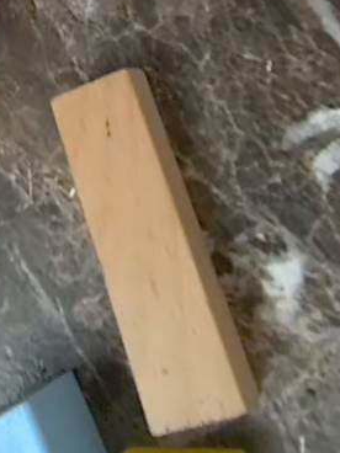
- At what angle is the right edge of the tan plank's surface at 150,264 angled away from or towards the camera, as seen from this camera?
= 18 deg towards
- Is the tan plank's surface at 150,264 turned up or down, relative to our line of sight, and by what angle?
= 9 deg down
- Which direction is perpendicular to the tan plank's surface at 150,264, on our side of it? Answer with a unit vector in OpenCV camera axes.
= (-0.29, 0.11, -0.95)
